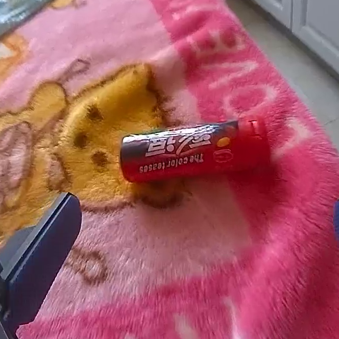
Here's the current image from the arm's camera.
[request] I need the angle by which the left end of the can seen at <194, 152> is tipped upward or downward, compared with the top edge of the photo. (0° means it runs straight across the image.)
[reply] 8 degrees down.
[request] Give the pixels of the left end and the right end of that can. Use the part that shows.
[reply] <119, 162> and <270, 141>
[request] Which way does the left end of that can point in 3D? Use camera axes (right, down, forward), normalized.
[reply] [-0.97, 0.13, 0.20]
